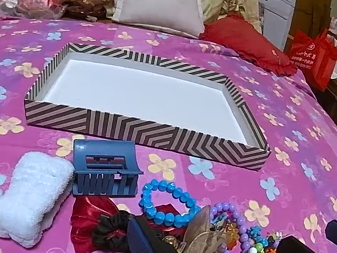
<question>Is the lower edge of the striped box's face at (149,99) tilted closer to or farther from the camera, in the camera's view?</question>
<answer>Closer.</answer>
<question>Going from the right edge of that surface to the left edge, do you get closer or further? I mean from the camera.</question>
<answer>Closer.</answer>
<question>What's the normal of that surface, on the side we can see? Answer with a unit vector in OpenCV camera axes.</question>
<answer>[0.29, -0.77, -0.57]</answer>
